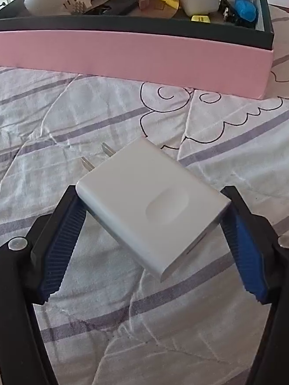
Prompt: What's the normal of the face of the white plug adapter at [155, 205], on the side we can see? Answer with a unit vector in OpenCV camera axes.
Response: (-0.04, -0.46, -0.88)

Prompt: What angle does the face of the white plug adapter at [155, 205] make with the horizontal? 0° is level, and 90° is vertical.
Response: 3°

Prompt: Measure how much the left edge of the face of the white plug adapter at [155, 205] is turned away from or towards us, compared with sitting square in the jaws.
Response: 2° away

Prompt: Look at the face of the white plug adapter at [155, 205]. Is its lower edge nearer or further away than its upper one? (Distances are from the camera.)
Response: Nearer

